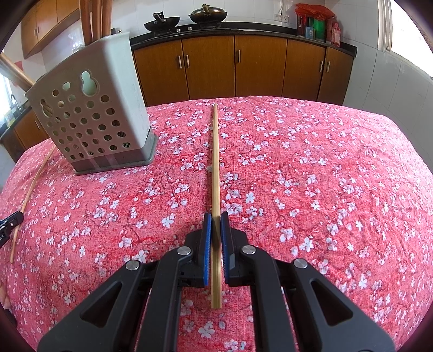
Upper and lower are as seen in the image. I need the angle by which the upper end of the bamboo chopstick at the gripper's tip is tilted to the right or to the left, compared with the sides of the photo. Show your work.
Ends: upper (215,103); lower (217,308)
Result: 0 degrees.
